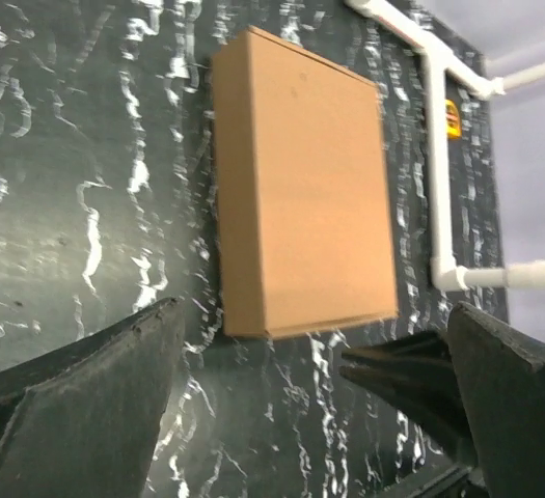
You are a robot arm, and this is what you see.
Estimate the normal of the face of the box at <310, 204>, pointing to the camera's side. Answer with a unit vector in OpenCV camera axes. x=0.64, y=-0.11, z=-0.76
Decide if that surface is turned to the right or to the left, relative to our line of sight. right
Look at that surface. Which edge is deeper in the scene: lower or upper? upper
